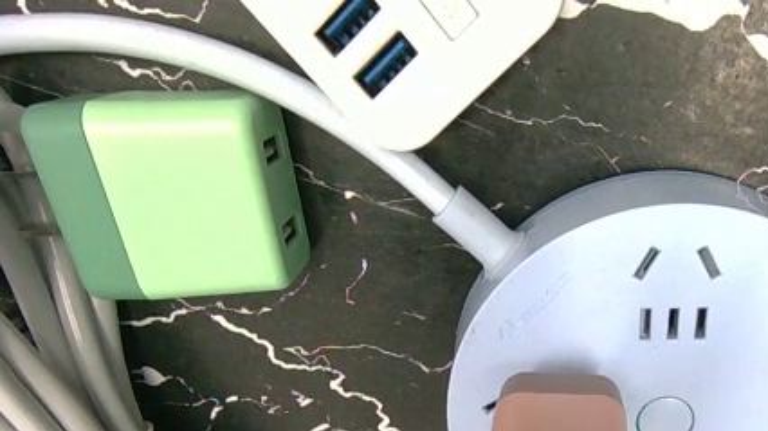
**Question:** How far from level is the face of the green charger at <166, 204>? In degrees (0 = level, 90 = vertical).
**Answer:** 3°

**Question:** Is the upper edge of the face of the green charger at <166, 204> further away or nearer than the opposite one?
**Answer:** nearer

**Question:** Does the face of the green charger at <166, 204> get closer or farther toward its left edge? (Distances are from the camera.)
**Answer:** farther

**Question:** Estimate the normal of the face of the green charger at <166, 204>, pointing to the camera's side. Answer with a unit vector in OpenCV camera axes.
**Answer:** (-0.15, 0.24, -0.96)

